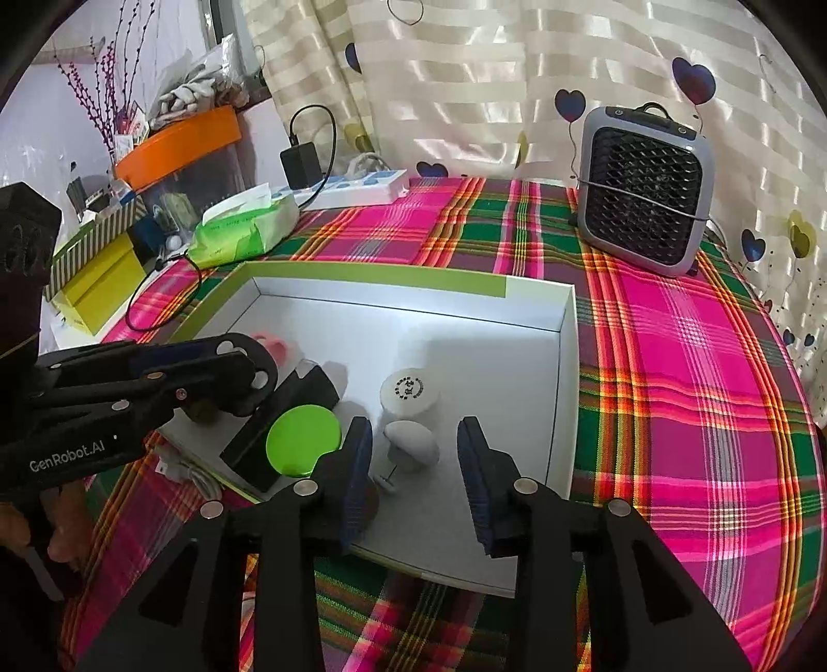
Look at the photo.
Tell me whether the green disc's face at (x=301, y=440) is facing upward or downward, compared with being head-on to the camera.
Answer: Up
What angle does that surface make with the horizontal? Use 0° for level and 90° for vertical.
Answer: 1 degree
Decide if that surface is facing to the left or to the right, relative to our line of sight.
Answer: Left
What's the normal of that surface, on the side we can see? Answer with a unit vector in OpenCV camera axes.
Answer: x=-0.13, y=-0.70, z=-0.71
